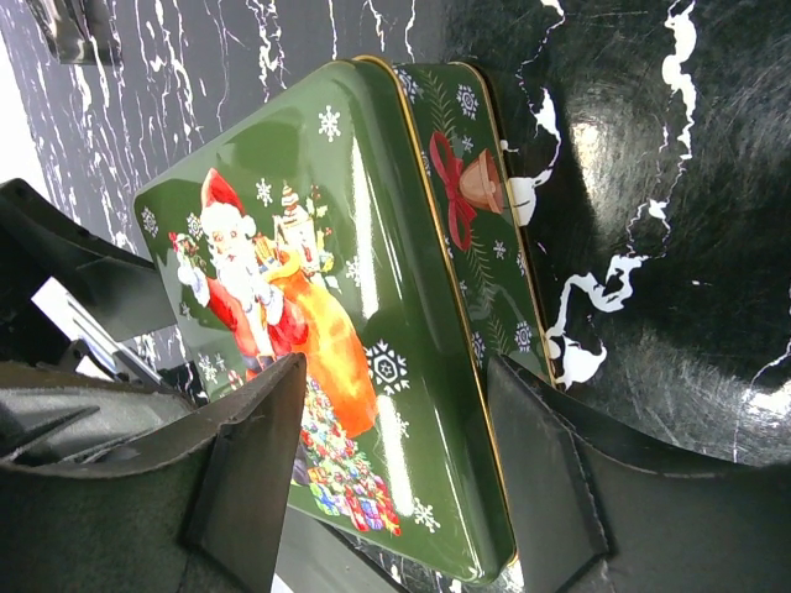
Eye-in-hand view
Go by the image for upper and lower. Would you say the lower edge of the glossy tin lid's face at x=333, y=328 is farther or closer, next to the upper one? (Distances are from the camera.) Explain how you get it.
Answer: Normal (right, down, forward): [-0.65, 0.31, -0.69]
Result: Farther.
